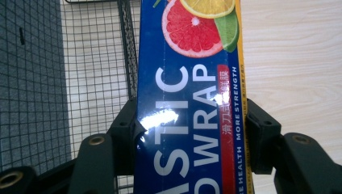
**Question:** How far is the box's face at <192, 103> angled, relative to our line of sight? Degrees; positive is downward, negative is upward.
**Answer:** -9

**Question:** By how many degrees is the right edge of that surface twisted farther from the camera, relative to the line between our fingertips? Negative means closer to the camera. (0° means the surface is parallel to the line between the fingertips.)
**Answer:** 0

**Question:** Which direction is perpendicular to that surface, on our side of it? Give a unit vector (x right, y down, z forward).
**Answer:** x=-0.01, y=-0.19, z=-0.98

